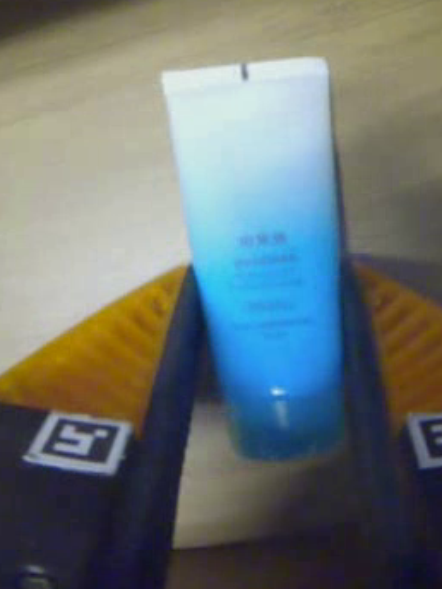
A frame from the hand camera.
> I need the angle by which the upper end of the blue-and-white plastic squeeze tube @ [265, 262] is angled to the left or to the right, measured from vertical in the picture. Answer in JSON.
{"direction": "left", "degrees": 6}
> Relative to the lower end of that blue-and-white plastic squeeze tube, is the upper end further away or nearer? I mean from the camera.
Nearer.
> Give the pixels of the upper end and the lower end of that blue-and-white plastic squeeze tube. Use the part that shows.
[244, 62] and [288, 459]
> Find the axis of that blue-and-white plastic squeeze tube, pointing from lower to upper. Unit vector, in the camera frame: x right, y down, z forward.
(-0.10, -0.90, -0.43)
